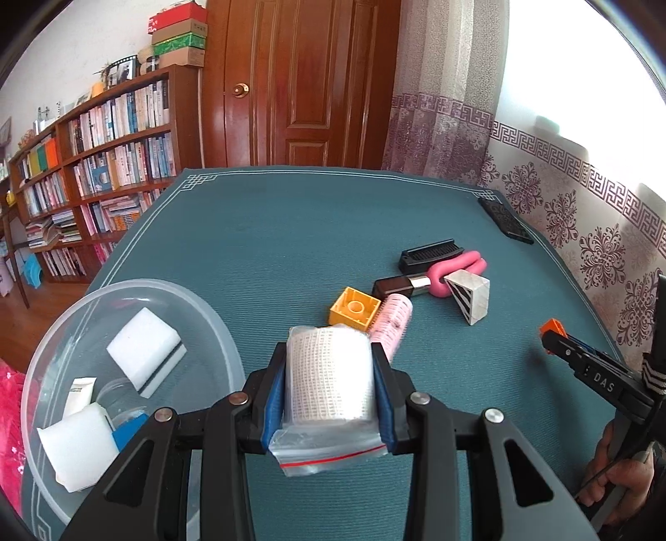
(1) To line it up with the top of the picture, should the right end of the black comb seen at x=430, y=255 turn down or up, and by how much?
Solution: turn it down by 21 degrees
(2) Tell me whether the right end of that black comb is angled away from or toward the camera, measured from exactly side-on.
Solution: away from the camera
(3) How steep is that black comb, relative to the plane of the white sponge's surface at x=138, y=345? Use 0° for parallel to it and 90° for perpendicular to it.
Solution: 5 degrees
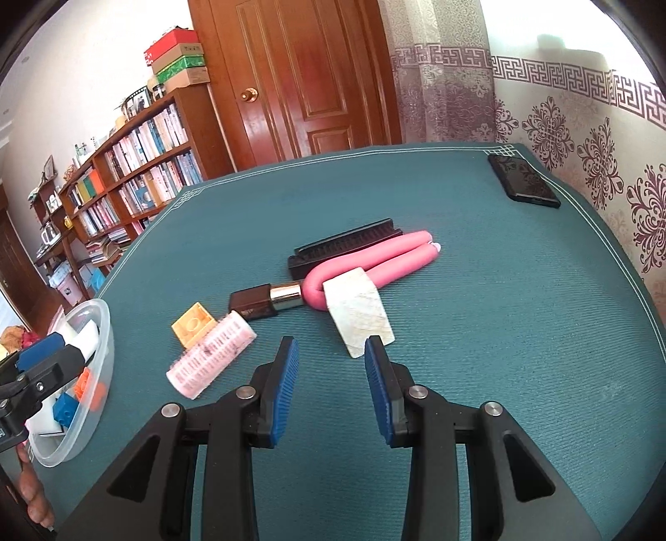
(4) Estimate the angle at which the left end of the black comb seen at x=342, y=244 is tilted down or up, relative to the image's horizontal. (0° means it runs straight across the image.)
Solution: down by 20 degrees
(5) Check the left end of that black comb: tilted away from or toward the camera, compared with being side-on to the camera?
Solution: toward the camera
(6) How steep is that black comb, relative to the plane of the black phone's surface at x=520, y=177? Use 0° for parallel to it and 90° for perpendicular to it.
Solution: 1 degree
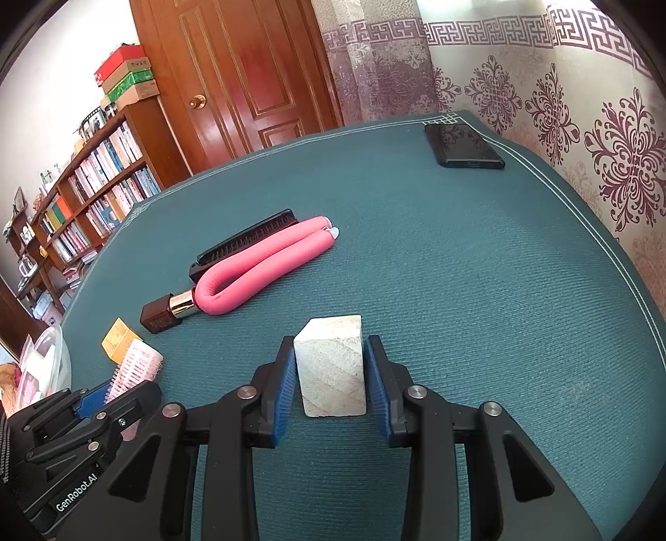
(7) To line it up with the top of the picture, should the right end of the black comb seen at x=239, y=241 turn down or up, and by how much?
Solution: turn it down by 28 degrees
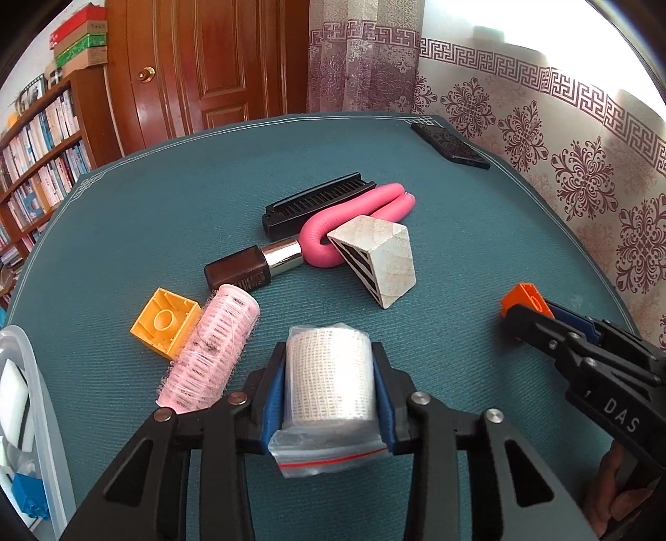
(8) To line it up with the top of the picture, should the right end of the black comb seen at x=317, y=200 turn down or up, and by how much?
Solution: turn it down by 26 degrees
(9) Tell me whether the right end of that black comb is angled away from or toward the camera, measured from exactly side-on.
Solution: away from the camera
